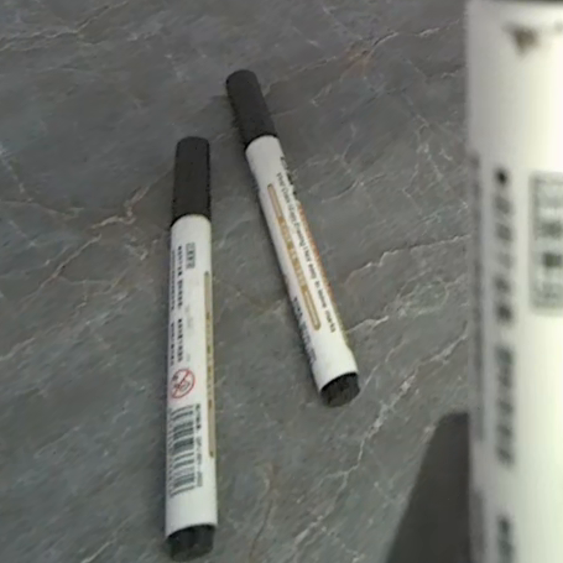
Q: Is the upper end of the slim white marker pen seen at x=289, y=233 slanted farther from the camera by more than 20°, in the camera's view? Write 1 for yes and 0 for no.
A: 1
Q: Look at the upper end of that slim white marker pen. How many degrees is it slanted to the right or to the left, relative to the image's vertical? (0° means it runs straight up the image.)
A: To the left by 18°.
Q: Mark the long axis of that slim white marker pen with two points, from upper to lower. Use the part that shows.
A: x=236, y=72 and x=345, y=403
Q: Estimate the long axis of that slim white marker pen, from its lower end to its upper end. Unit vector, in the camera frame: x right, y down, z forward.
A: [-0.32, -0.85, 0.42]
